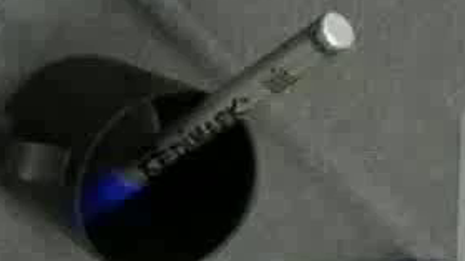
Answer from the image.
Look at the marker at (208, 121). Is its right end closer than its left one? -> Yes
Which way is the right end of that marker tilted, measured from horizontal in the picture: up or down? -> Up
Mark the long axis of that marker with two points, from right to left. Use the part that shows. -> (346, 19) and (81, 215)
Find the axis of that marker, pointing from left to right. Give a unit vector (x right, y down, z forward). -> [0.61, -0.45, -0.65]
